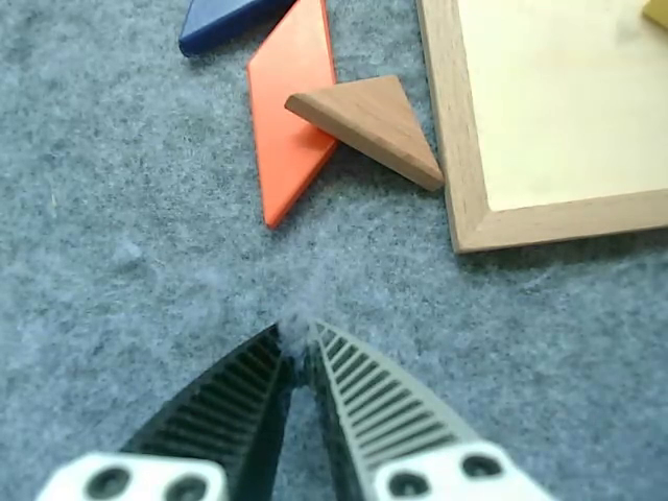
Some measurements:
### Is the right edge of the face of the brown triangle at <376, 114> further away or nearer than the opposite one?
further away

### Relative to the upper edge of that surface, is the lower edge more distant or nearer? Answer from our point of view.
nearer

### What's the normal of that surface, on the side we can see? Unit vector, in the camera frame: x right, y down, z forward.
x=0.41, y=-0.29, z=-0.87

